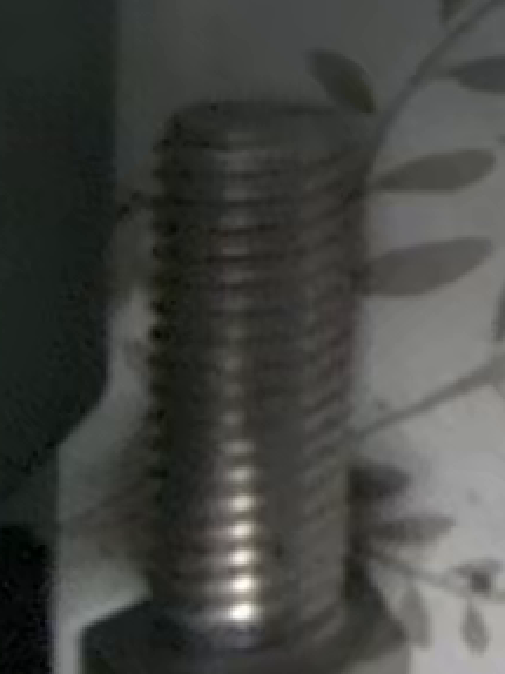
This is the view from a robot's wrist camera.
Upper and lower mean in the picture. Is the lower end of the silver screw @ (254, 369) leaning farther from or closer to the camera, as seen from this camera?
farther from the camera

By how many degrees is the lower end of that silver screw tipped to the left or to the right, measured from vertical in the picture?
to the left by 1 degree

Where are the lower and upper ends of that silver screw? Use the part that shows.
(249, 660) and (259, 100)

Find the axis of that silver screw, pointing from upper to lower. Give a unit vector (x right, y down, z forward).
[0.02, 0.97, 0.22]

